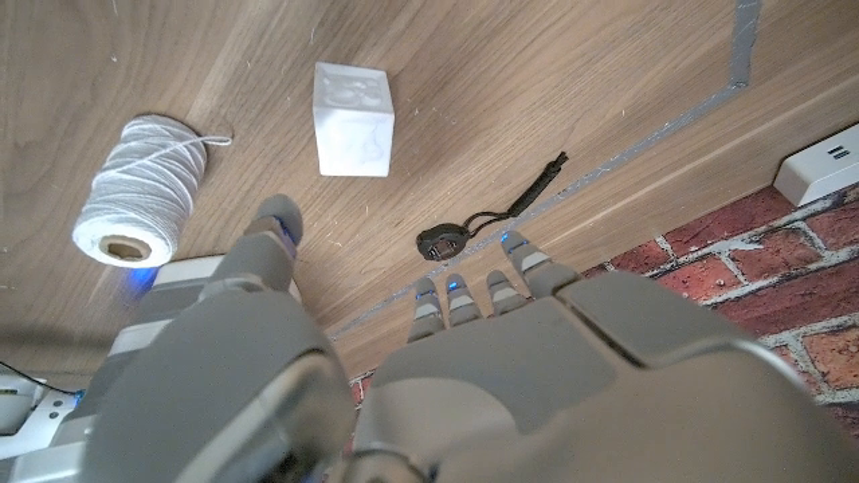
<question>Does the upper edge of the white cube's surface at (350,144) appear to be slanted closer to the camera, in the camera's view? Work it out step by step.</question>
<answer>Normal (right, down, forward): (0.19, 0.78, -0.59)
Result: Yes.</answer>
